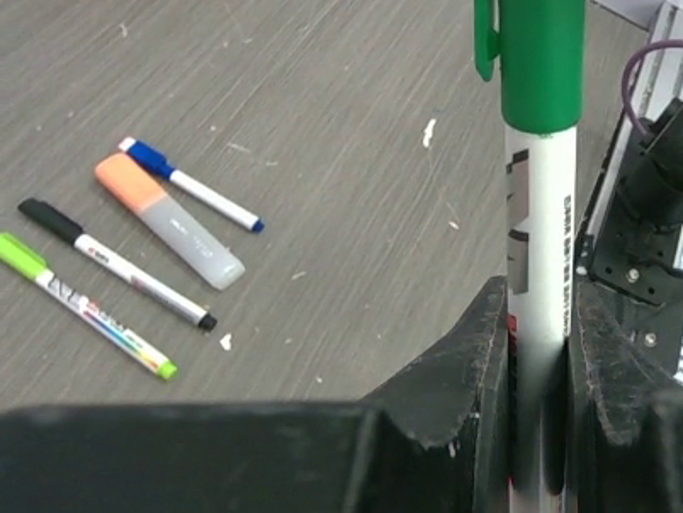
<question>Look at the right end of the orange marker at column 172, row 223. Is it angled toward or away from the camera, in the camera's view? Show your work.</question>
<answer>Ends: right column 234, row 281; left column 104, row 161
Axis, left to right (right, down, forward): x=0.71, y=0.67, z=-0.20
Result: Toward the camera</answer>
